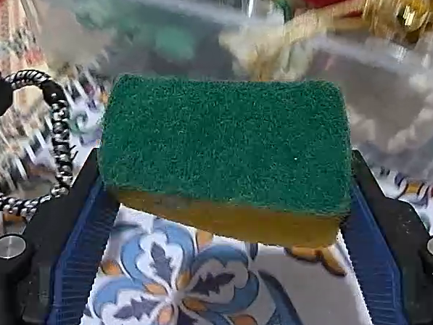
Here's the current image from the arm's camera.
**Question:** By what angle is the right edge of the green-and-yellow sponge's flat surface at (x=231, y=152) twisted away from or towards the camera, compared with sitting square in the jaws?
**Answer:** towards by 4 deg

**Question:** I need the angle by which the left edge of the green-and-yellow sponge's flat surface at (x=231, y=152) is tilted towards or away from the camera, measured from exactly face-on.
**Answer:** away by 3 deg

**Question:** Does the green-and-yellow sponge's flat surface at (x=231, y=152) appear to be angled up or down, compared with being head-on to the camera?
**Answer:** up

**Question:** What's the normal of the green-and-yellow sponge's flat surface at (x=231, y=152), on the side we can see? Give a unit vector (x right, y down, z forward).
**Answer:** [-0.07, -0.37, -0.92]

